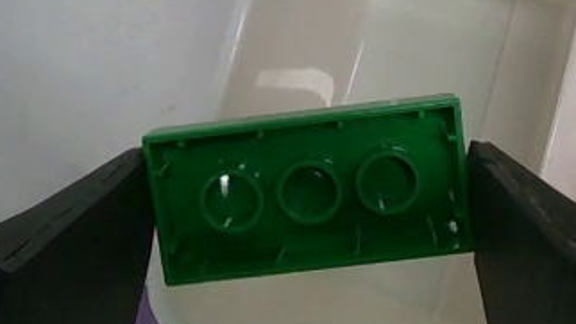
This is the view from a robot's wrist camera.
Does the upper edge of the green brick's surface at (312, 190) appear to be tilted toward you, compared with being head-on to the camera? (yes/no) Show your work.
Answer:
Normal (right, down, forward): [-0.09, 0.20, -0.98]
Result: yes
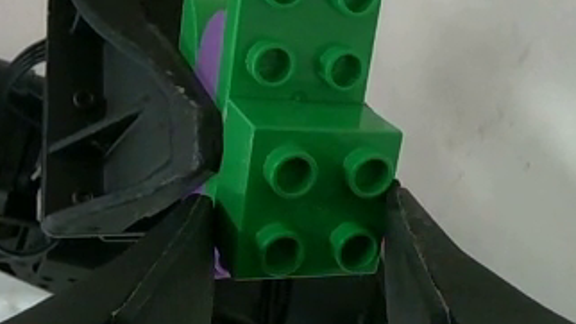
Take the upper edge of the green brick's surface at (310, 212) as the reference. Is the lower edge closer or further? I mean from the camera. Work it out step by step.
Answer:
Normal (right, down, forward): [0.25, 0.30, -0.92]
Result: further
